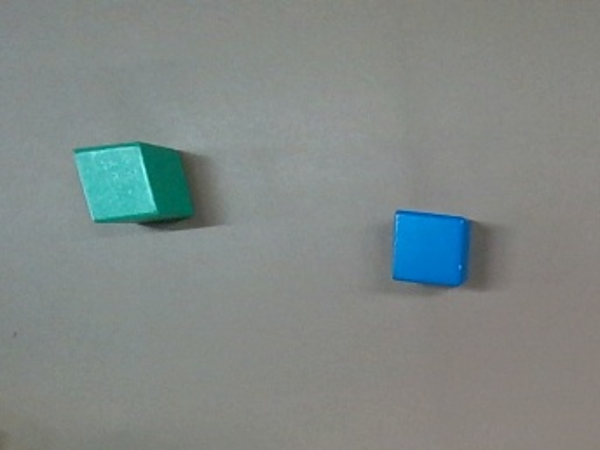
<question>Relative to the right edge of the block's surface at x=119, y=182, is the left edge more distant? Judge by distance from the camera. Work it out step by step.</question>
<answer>Normal (right, down, forward): x=-0.33, y=0.01, z=-0.94
Result: Yes.</answer>
